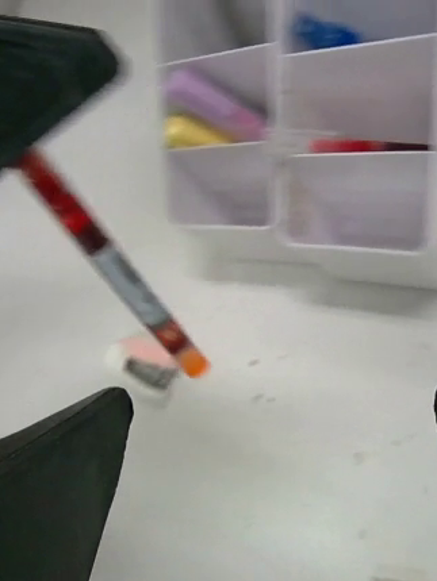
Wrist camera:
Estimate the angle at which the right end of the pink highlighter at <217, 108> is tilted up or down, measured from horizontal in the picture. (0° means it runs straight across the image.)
31 degrees down

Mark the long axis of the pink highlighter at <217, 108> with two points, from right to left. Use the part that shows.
<265, 137> and <167, 79>

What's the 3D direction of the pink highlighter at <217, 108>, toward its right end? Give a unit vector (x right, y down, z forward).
[0.89, 0.42, 0.18]

